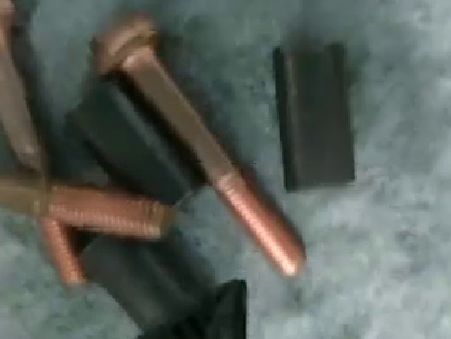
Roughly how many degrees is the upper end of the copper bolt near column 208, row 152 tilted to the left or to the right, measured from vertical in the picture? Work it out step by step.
Ends: upper column 110, row 25; lower column 298, row 271
Result: 37 deg left
